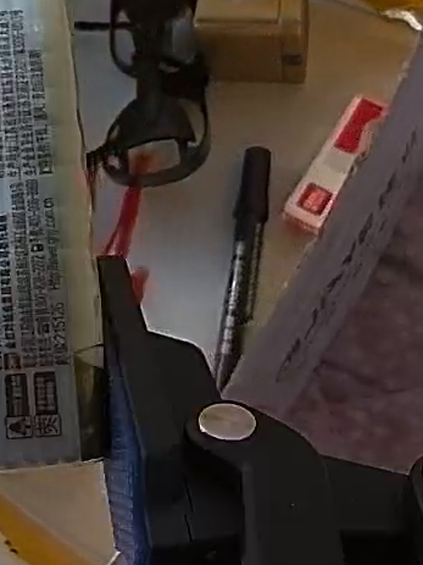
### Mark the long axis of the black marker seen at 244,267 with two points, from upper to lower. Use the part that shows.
258,146 and 224,387

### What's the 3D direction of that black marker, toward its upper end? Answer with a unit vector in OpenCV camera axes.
(0.14, -0.94, 0.32)

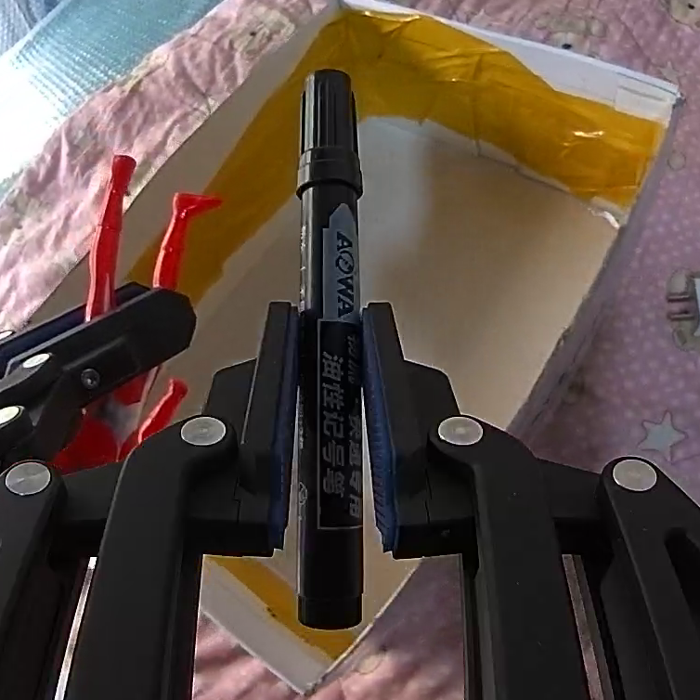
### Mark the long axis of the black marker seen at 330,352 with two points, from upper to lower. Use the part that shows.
328,70 and 331,628

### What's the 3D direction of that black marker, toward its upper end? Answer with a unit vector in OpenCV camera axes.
(-0.02, -0.98, 0.20)

